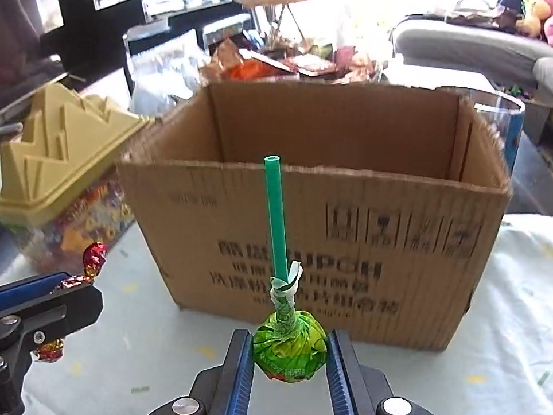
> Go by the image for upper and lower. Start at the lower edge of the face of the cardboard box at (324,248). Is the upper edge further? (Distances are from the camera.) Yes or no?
no
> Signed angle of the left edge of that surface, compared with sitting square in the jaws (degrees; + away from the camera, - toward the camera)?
16
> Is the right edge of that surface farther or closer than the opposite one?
closer
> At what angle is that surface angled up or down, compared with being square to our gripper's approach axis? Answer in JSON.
{"direction": "down", "degrees": 31}
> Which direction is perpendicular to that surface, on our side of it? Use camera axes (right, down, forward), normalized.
(-0.29, 0.61, -0.73)
